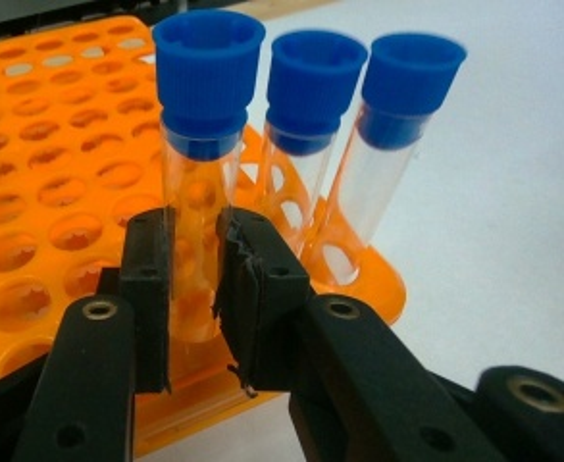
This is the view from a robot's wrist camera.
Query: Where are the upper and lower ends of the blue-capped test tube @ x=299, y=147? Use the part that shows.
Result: x=324, y=31 and x=276, y=251
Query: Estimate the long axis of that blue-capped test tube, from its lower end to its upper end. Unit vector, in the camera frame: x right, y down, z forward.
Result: x=0.13, y=-0.61, z=-0.78
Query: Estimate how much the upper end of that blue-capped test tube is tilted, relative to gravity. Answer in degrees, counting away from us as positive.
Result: -6
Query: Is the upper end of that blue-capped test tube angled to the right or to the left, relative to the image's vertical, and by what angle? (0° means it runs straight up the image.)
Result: to the right by 12°
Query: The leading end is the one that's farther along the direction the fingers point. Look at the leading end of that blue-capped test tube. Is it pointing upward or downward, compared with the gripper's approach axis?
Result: downward
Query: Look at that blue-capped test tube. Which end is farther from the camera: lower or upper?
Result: the lower end
